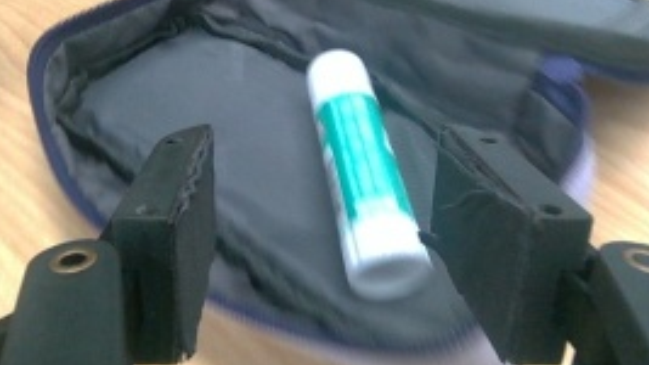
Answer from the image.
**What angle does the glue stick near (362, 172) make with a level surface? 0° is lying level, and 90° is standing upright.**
1 degree

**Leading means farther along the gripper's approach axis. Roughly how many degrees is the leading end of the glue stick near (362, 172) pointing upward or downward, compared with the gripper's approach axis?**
Upward by 30 degrees

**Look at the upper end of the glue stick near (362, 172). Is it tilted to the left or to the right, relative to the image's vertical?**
To the left

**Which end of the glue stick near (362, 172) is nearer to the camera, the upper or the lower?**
The lower end

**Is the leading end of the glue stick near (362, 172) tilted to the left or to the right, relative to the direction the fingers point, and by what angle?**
To the left by 6 degrees

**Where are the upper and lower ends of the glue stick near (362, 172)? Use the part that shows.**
(331, 49) and (393, 300)

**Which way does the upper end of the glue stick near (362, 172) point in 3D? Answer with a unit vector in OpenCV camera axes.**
x=-0.14, y=-0.79, z=0.60

